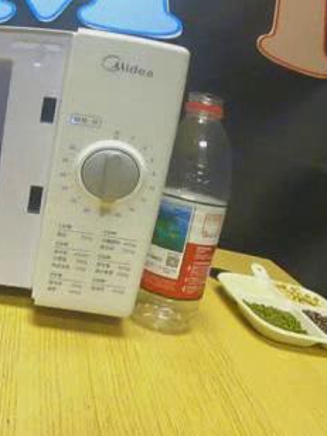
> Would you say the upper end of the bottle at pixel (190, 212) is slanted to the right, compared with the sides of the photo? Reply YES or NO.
YES
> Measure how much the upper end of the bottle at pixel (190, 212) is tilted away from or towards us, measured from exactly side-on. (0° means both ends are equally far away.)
2 deg towards us
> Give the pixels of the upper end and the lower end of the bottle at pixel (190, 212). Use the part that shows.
(208, 94) and (163, 331)
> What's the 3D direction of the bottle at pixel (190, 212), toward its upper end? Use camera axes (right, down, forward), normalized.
(0.18, -0.98, -0.06)
